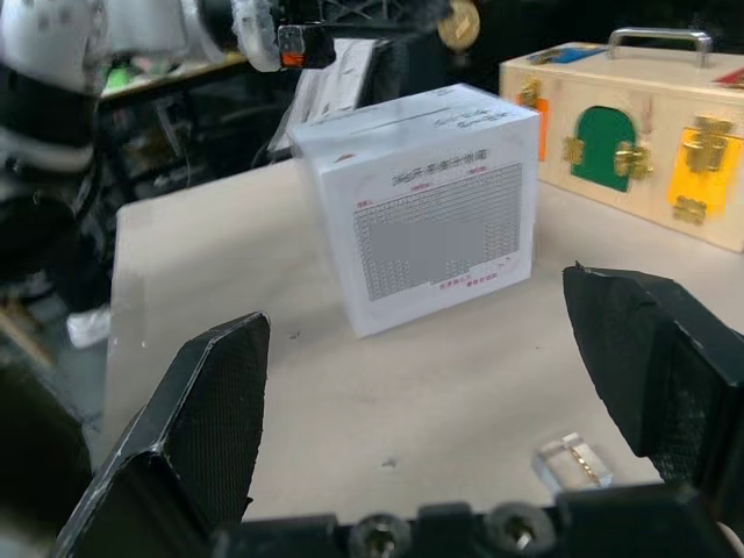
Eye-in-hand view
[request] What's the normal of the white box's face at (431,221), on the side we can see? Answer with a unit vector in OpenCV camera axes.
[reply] (0.23, 0.46, -0.86)
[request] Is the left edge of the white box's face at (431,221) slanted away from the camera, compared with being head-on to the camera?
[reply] No
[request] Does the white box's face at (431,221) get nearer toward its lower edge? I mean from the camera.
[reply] No
